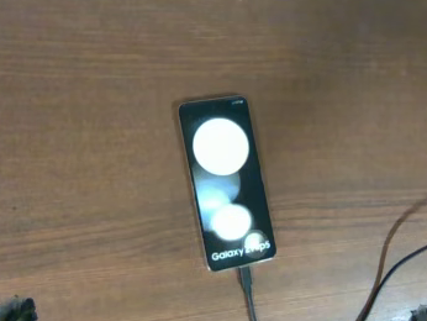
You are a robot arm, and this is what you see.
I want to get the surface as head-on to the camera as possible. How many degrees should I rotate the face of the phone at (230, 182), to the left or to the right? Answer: Turn it 14° to the left
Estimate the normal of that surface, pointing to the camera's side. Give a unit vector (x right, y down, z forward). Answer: [0.21, -0.14, -0.97]
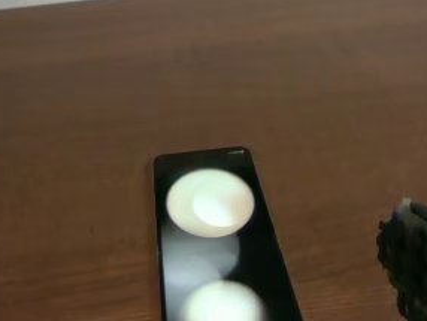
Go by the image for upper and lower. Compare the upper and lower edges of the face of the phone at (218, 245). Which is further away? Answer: The upper edge
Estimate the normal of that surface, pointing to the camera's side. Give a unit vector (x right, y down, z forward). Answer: [-0.04, -0.72, -0.70]
